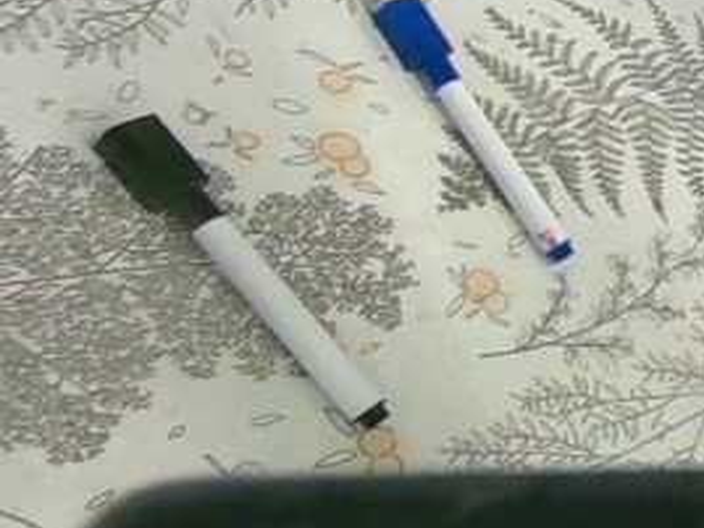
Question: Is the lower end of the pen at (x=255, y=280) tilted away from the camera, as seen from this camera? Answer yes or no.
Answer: no

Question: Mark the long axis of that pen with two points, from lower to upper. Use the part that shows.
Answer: (x=379, y=422) and (x=118, y=125)

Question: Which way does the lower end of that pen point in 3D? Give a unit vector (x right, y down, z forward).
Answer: (0.58, 0.80, -0.12)

